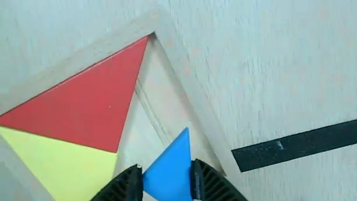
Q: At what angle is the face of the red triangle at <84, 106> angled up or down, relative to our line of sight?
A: Down by 12°
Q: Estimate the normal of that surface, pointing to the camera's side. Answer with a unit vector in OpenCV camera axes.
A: (0.11, 0.17, -0.98)
